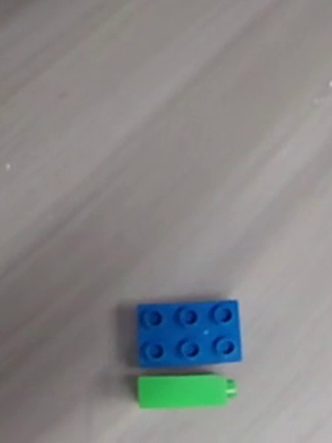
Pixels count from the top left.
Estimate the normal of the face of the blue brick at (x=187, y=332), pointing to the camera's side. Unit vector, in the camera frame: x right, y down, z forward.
(0.03, -0.26, -0.97)
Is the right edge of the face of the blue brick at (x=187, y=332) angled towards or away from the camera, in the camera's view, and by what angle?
Away by 4°
